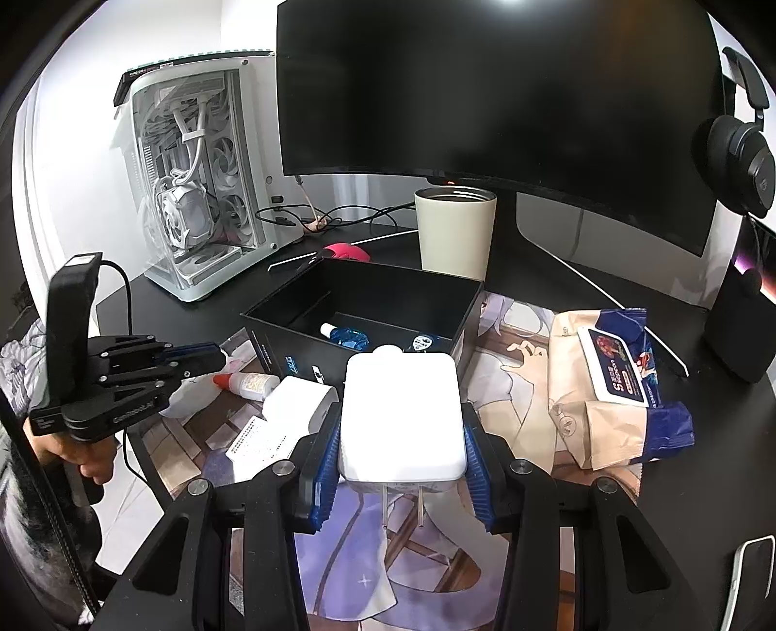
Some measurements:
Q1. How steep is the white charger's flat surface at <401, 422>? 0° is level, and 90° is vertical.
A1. 12 deg.

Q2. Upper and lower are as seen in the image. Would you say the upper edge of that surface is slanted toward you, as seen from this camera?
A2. No.

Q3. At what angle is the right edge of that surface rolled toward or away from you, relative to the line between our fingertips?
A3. Toward by 2 deg.

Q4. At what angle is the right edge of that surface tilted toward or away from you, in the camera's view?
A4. Toward by 2 deg.

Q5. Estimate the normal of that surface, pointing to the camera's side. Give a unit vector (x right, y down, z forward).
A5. [-0.06, -0.68, -0.73]

